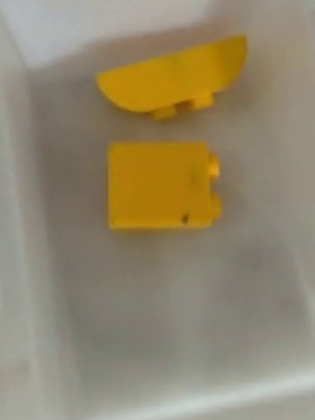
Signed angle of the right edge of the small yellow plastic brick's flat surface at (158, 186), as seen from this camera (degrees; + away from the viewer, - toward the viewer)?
3
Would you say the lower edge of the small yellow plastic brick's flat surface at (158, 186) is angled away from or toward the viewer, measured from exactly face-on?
Toward.
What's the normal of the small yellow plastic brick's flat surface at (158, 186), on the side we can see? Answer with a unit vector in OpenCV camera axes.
x=0.06, y=-0.11, z=-0.99
